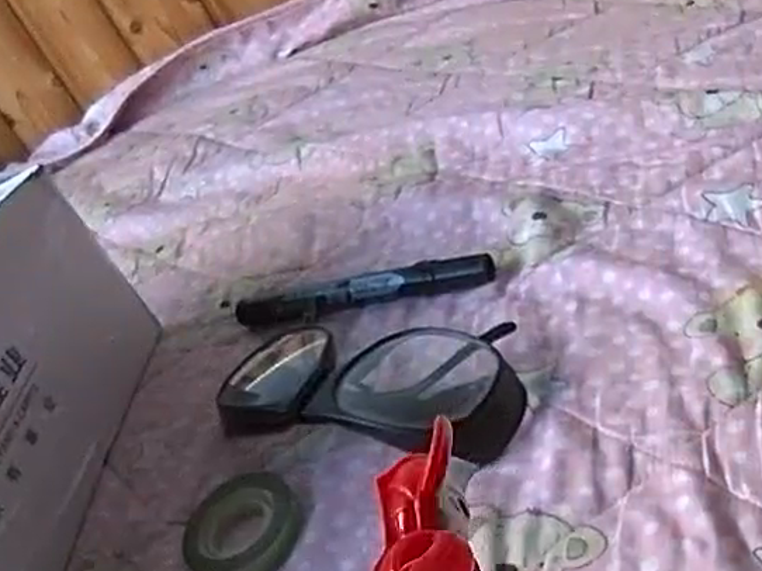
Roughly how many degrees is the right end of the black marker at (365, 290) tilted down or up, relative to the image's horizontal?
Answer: 11 degrees up
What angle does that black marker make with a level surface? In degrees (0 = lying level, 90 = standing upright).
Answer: 0 degrees
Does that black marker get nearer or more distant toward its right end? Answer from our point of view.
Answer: nearer
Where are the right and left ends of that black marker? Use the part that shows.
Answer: (496, 266) and (236, 318)
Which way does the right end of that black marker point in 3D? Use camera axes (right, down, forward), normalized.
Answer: x=0.88, y=-0.18, z=-0.44
